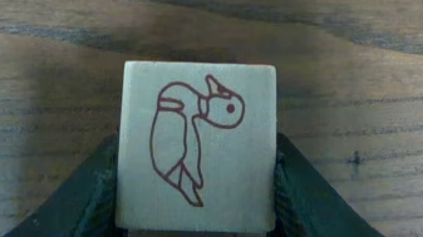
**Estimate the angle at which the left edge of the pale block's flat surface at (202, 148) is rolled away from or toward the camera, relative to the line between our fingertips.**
4° toward

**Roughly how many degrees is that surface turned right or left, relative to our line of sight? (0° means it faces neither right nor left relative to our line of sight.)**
5° right

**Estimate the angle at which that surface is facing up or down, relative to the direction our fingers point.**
37° up

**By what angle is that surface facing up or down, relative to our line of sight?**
8° down

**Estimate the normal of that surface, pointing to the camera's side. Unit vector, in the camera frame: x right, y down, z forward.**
(0.11, 0.07, -0.99)

